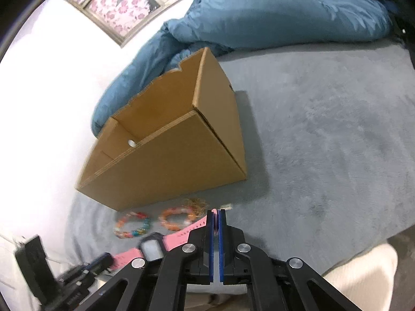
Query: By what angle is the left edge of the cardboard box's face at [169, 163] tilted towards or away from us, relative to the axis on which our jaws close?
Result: Towards by 1°.
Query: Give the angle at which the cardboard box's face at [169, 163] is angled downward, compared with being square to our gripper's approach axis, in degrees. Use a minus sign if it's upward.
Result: 44
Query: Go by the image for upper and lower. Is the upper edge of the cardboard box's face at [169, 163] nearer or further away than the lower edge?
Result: Nearer.
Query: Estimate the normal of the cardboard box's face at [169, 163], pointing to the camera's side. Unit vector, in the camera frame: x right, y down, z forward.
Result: [-0.02, 0.78, -0.62]
